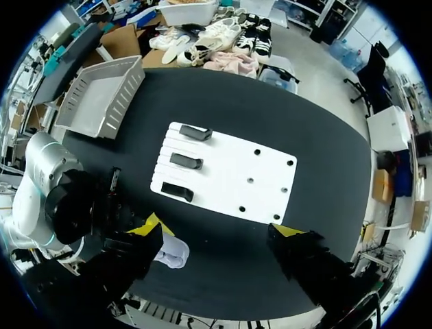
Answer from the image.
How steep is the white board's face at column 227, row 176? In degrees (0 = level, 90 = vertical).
0 degrees
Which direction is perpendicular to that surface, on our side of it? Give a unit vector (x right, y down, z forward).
(-0.02, -0.12, -0.99)
